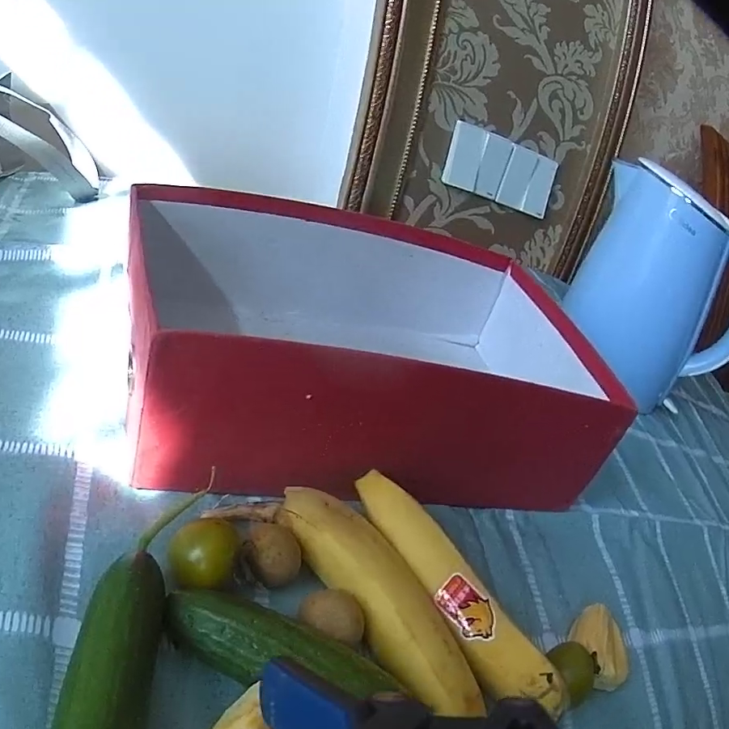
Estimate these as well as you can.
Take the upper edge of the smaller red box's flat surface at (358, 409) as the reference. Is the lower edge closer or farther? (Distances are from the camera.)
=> farther
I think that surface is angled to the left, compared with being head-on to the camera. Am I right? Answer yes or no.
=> no
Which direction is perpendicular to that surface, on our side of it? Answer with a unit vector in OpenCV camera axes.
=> (0.32, 0.59, -0.74)
